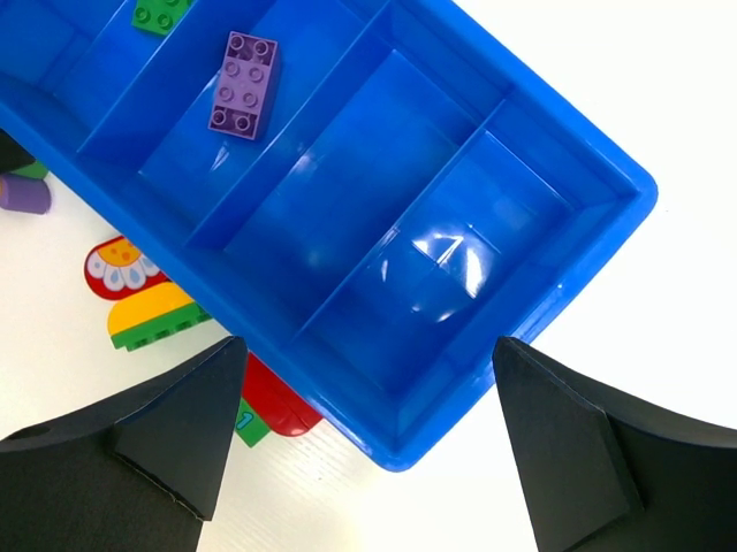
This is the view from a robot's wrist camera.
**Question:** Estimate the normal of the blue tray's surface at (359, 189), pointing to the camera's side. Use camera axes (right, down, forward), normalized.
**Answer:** x=-0.07, y=0.05, z=-1.00

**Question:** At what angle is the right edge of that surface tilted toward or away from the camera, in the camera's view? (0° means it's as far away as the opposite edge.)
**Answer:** 5 degrees toward.

